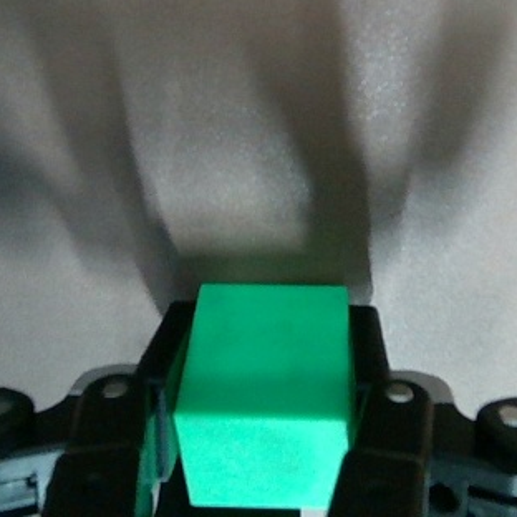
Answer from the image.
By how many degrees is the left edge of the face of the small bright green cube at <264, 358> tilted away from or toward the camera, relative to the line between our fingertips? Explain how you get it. Normal (right, down, forward): [-0.03, -0.72, -0.70]
Line between the fingertips: [1.00, -0.01, -0.09]
Result: 3 degrees toward
